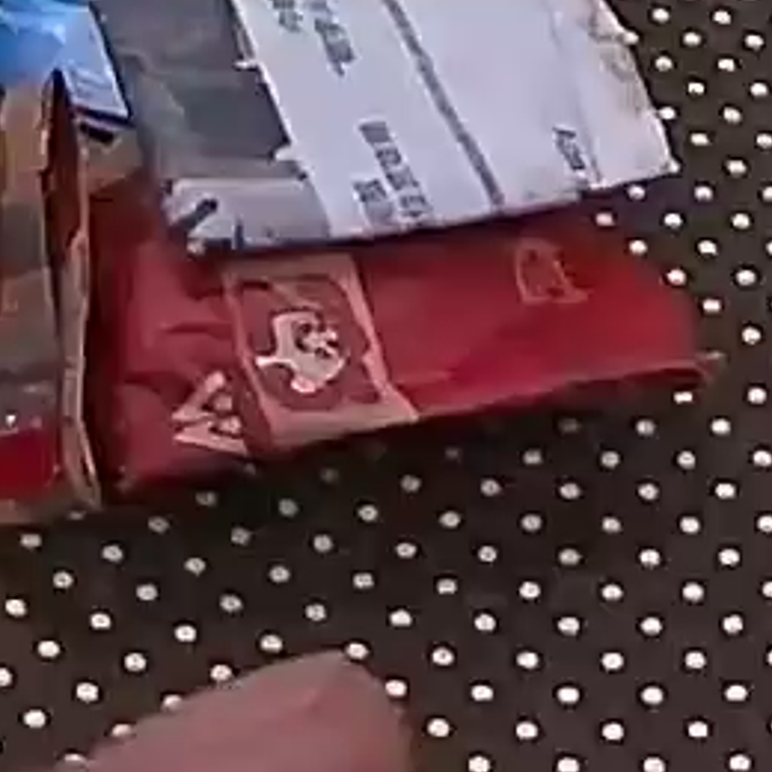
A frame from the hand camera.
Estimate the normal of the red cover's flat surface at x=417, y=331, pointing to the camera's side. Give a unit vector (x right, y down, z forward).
(0.17, -0.44, -0.88)
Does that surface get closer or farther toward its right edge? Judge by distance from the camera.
Farther
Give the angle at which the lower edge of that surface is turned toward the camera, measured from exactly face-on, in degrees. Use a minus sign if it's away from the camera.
29
